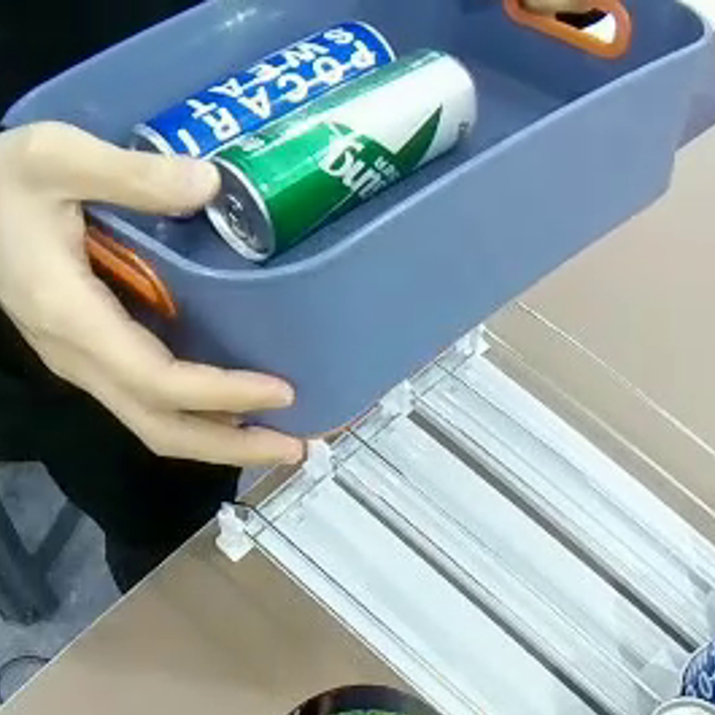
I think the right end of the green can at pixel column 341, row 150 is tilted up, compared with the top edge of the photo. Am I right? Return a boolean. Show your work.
Ends: right column 472, row 79; left column 213, row 228
Result: true
